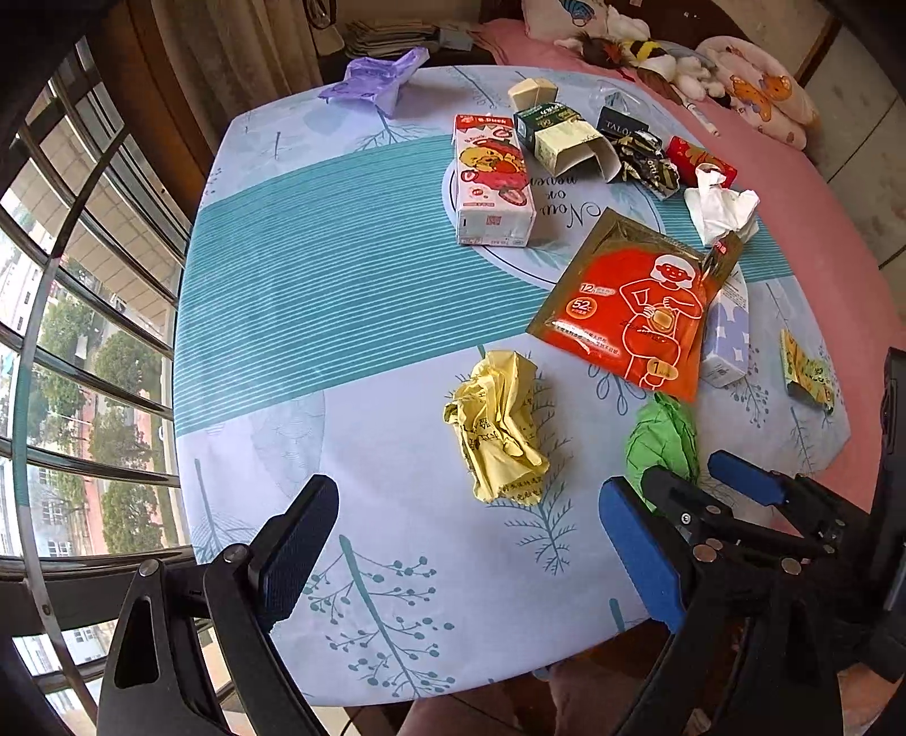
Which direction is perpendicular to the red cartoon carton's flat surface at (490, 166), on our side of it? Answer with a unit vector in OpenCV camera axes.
(0.01, -0.35, -0.93)
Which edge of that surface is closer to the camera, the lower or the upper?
Lower.
